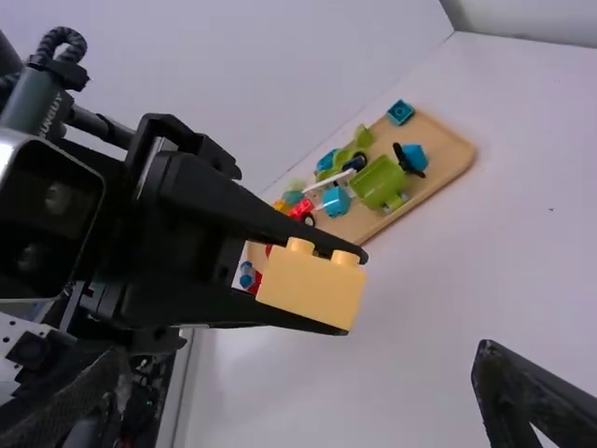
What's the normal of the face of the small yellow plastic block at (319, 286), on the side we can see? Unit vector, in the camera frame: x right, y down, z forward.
(-0.15, -0.14, -0.98)

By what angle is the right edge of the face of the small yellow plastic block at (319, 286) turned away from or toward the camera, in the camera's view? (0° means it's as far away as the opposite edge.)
5° toward the camera.

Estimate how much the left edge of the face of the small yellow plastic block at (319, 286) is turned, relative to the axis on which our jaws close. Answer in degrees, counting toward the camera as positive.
-8

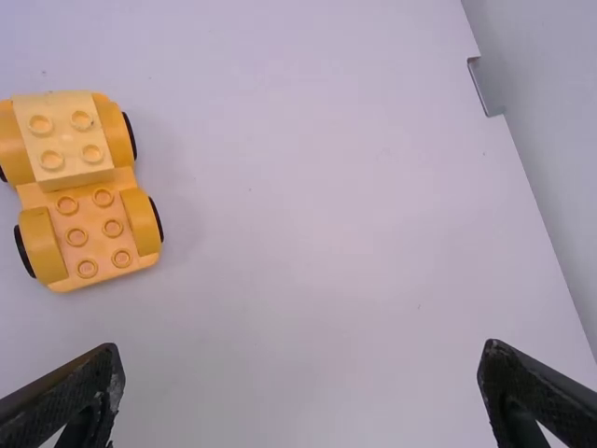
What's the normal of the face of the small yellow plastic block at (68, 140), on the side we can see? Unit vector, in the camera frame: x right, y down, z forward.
(0.49, -0.16, -0.86)

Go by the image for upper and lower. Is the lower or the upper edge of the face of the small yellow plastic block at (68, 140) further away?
The upper edge.

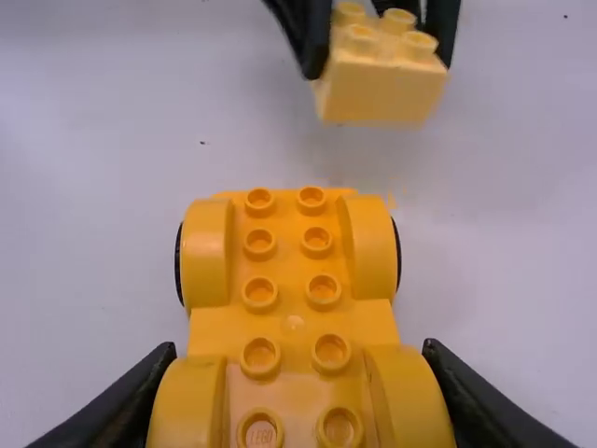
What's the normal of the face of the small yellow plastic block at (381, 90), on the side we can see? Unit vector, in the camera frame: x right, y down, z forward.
(0.10, 0.73, -0.68)

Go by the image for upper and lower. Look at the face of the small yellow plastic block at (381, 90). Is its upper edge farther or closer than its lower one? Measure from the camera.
Closer.

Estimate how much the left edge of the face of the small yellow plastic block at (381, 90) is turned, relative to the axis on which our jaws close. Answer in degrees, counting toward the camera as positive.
6

